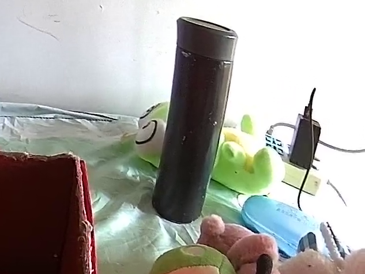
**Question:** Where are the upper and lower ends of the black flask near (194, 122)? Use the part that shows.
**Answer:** (206, 21) and (173, 221)

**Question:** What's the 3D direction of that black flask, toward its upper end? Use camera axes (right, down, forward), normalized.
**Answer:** [0.21, -0.91, -0.36]

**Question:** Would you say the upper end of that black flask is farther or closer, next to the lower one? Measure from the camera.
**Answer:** closer

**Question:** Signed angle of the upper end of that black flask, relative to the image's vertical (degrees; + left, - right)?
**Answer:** -9

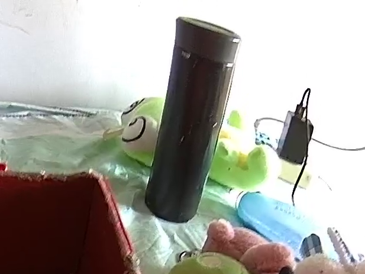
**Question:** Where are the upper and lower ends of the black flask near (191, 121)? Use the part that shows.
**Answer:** (209, 22) and (165, 221)

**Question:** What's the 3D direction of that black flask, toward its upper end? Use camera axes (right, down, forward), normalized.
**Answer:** [0.25, -0.90, -0.36]

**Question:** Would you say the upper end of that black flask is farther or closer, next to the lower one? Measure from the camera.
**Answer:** closer

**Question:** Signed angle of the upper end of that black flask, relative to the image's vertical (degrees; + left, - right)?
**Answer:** -13

